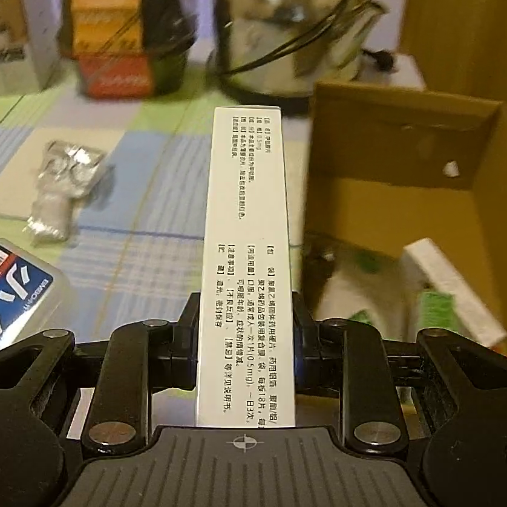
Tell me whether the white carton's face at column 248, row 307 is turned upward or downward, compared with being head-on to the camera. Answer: up
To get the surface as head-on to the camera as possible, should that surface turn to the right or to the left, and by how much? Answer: turn it 1 degree left
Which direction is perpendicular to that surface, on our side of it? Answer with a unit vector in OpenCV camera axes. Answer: x=0.02, y=-0.49, z=-0.87
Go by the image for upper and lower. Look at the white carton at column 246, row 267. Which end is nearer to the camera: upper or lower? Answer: lower
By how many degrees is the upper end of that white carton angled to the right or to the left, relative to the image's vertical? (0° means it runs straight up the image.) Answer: 0 degrees
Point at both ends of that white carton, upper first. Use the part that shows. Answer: column 245, row 106 and column 246, row 427
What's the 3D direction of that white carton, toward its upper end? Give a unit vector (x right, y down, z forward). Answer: x=-0.01, y=-0.87, z=0.49
